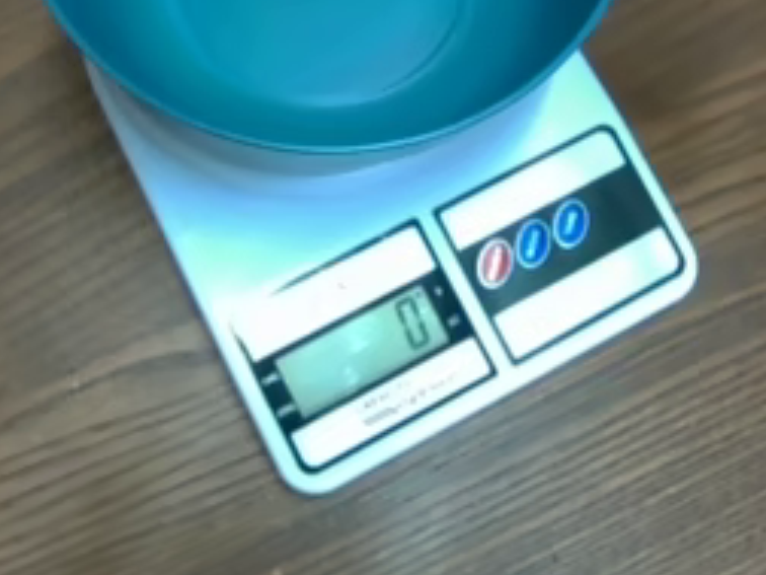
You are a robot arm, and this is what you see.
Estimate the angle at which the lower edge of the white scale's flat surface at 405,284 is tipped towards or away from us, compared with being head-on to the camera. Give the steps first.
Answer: Normal (right, down, forward): (0.12, -0.09, -0.99)
Result: towards by 5°
